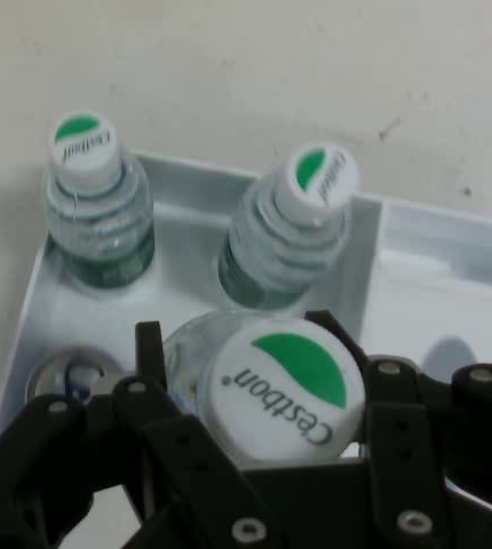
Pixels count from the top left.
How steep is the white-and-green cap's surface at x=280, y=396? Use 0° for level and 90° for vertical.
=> 25°
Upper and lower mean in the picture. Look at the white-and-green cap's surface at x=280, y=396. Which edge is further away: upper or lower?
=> the upper edge
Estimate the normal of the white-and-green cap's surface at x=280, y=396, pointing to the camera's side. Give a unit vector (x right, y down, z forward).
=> x=-0.04, y=-0.63, z=-0.78
